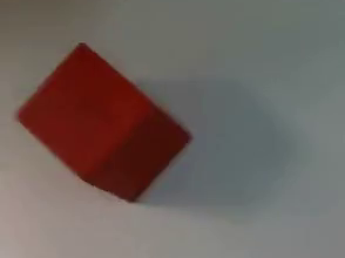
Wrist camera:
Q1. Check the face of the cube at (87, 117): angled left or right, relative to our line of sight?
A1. left

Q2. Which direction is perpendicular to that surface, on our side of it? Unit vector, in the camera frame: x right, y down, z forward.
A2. x=-0.37, y=-0.23, z=-0.90

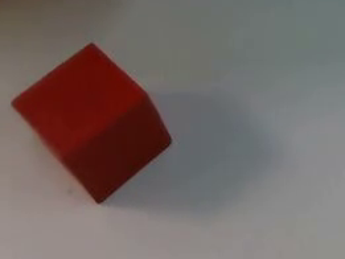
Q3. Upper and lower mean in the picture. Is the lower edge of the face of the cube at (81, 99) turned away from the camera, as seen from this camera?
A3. no

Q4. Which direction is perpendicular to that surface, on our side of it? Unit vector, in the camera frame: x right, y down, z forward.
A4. x=-0.27, y=-0.47, z=-0.84

